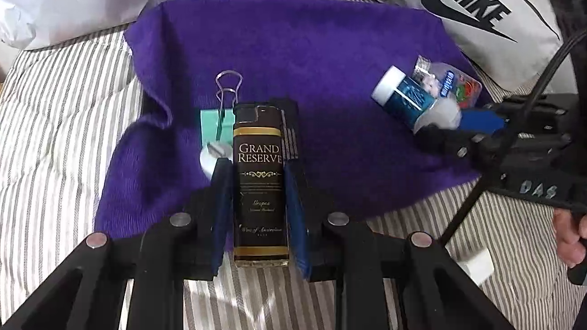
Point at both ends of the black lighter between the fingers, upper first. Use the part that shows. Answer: 255,103 and 260,266
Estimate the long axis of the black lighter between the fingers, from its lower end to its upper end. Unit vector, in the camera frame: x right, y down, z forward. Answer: (-0.09, -0.94, 0.32)
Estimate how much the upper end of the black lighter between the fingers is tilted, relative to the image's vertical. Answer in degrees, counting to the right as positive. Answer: -2
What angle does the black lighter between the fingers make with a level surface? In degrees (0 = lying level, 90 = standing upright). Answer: 4 degrees
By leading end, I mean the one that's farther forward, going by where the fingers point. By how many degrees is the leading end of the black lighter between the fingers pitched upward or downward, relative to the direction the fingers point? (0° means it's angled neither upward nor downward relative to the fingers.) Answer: 41 degrees upward
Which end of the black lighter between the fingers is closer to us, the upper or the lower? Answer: the lower end
